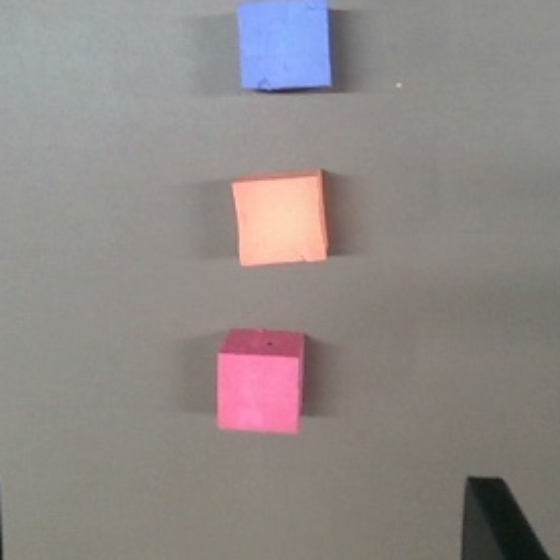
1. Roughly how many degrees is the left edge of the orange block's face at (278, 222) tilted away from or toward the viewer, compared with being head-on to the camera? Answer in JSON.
{"direction": "away", "degrees": 4}
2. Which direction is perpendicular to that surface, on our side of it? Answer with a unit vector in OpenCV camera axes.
[-0.07, 0.20, -0.98]
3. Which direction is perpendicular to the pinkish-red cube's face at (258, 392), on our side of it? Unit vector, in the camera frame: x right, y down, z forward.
[-0.12, 0.23, -0.97]
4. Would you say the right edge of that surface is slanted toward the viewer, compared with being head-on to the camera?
yes
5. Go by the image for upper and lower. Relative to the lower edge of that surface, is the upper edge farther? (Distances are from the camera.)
no
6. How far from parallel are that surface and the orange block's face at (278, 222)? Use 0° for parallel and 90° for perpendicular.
3 deg
